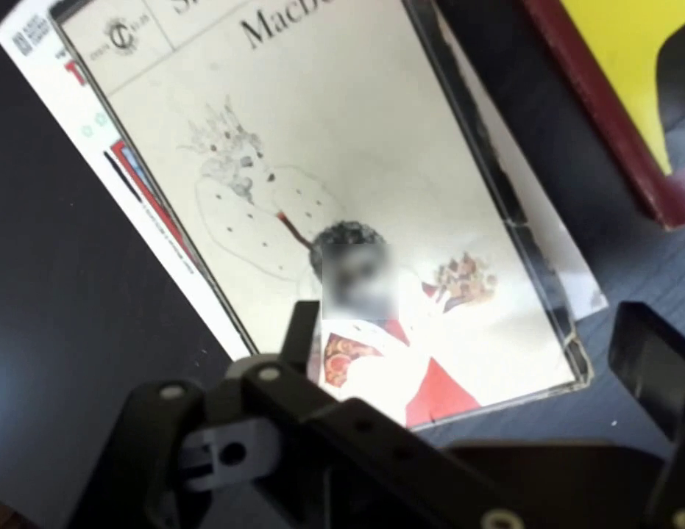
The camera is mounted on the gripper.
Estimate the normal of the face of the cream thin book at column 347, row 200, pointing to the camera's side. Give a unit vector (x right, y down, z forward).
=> x=-0.23, y=0.30, z=-0.92
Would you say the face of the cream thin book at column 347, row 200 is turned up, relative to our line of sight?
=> nope
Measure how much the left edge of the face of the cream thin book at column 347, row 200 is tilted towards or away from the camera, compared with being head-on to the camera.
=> 13° away
